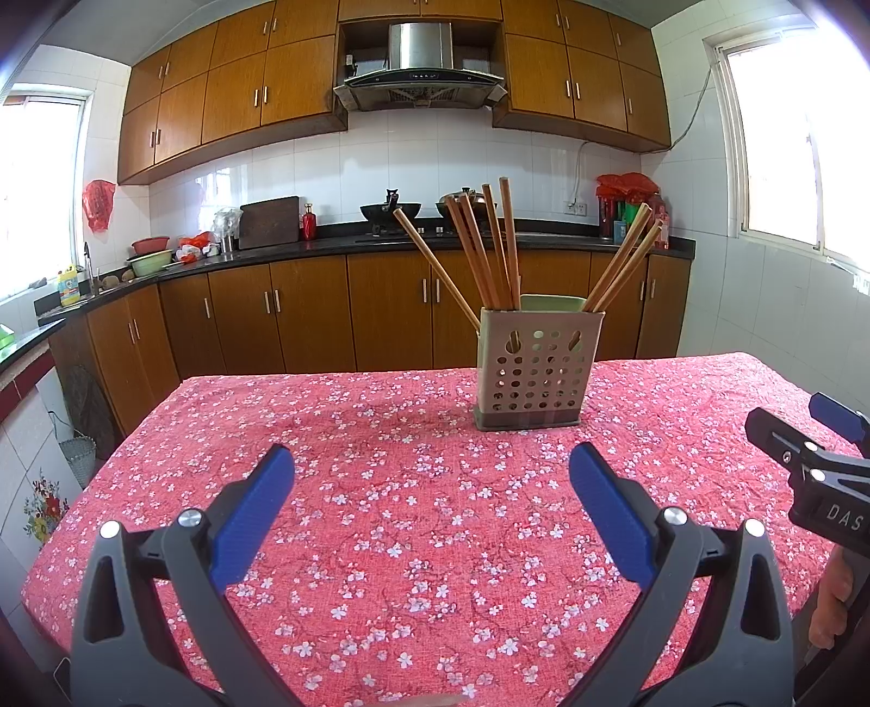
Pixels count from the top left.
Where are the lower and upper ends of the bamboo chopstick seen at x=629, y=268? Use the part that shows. x=596, y=313 and x=661, y=221
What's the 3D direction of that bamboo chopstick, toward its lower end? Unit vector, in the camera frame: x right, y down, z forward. x=-0.41, y=0.70, z=0.58
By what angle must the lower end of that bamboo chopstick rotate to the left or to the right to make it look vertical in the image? turn it 36° right
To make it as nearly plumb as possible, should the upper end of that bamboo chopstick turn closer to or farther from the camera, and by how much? 0°
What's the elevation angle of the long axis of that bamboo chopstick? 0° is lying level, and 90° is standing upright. 60°
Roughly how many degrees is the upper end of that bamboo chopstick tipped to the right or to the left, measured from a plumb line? 30° right
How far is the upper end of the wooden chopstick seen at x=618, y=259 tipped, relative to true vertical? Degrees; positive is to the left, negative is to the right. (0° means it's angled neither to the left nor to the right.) -26
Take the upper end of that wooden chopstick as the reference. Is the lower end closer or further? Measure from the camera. further
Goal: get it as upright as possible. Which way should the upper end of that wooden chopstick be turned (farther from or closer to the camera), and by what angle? turn it 7° farther from the camera
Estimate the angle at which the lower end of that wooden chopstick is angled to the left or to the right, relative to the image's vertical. 31° left
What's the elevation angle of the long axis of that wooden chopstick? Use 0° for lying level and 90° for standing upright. 63°
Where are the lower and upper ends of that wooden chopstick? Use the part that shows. x=585, y=312 and x=649, y=206
